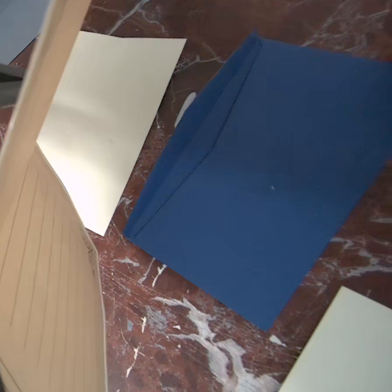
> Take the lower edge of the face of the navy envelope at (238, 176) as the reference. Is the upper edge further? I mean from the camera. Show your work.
Normal (right, down, forward): (0.08, -0.22, -0.97)
Result: Yes
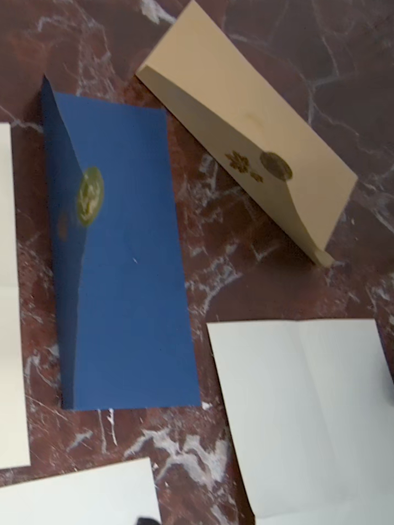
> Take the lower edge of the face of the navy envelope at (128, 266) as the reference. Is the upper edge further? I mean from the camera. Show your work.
Normal (right, down, forward): (0.72, -0.28, -0.64)
Result: Yes
